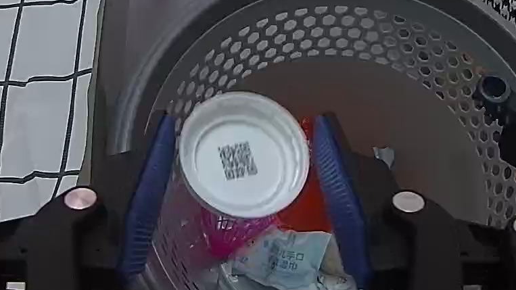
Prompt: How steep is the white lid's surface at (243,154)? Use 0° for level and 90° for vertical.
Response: 3°

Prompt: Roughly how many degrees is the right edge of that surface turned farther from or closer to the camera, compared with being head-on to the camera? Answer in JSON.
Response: {"direction": "farther", "degrees": 2}

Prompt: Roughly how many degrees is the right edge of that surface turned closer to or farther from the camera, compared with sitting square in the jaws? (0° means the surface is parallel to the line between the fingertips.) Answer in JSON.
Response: {"direction": "farther", "degrees": 1}

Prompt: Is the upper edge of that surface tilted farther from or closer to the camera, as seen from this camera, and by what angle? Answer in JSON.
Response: {"direction": "farther", "degrees": 17}

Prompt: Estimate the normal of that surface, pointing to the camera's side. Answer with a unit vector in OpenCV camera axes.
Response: (0.06, -0.32, -0.95)

